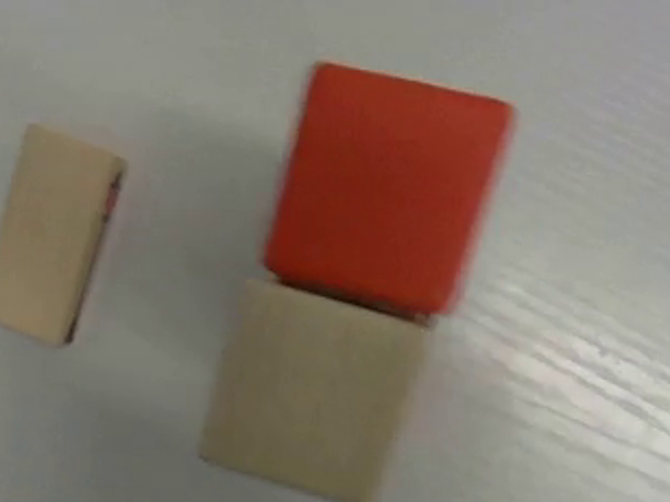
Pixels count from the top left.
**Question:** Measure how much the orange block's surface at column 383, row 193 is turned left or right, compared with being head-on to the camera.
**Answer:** Left by 2°

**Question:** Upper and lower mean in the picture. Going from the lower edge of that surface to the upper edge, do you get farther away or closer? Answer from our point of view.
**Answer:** Farther away

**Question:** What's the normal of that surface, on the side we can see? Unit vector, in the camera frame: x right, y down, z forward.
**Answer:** [-0.09, -0.11, -0.99]

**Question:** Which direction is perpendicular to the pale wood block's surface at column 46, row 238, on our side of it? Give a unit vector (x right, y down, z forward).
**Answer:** [-0.10, -0.09, -0.99]

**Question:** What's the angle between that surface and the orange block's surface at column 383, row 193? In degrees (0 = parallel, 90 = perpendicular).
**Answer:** 1°

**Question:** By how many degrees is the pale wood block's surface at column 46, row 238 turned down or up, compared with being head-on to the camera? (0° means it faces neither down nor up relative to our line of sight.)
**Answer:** Up by 6°

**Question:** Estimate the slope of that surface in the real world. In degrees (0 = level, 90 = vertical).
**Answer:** 1°

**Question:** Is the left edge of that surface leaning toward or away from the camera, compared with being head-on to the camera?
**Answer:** Away

